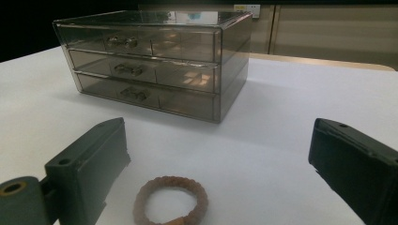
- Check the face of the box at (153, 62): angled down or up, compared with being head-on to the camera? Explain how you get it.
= Normal (right, down, forward): (-0.42, 0.49, -0.77)
Result: down
